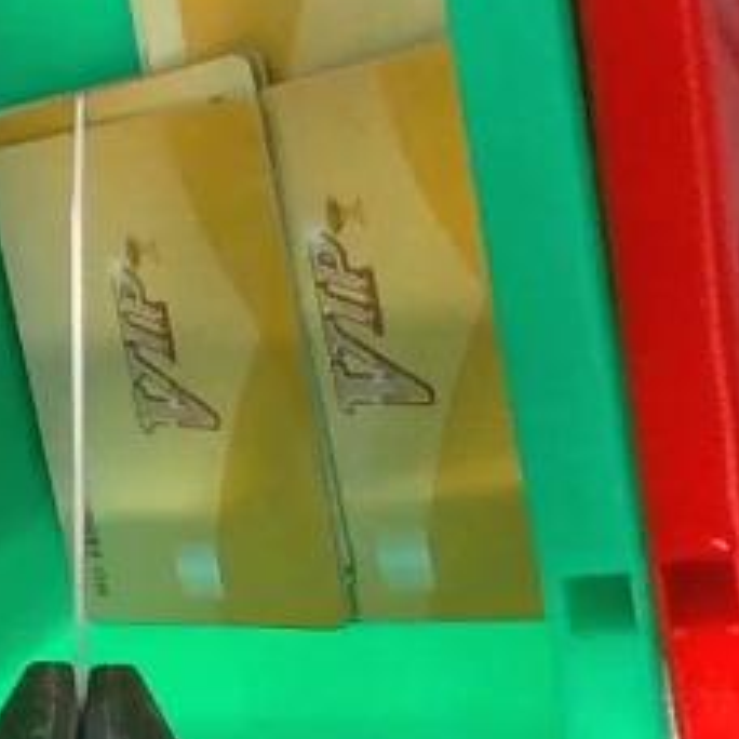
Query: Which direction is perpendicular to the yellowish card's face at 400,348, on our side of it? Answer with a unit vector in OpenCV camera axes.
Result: x=-0.33, y=0.21, z=-0.92
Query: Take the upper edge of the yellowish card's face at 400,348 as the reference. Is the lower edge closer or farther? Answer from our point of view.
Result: Farther
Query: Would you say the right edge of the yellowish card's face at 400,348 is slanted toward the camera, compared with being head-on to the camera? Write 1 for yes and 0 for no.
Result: 1
